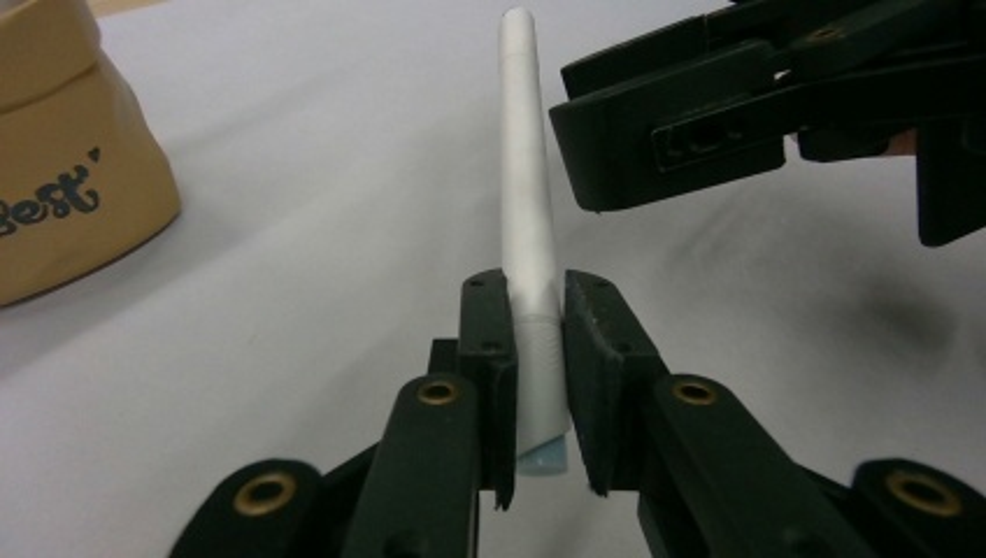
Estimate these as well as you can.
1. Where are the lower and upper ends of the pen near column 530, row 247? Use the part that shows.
column 546, row 475 and column 513, row 8
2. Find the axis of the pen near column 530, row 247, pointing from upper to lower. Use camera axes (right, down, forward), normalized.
x=0.02, y=0.86, z=-0.51
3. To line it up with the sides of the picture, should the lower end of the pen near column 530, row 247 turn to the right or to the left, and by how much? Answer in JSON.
{"turn": "left", "degrees": 4}
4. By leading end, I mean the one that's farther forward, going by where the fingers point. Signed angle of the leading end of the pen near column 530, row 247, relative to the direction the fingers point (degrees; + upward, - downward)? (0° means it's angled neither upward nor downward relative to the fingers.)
42
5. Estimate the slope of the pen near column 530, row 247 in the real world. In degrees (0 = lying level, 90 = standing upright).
8°
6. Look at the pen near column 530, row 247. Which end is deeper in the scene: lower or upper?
the upper end
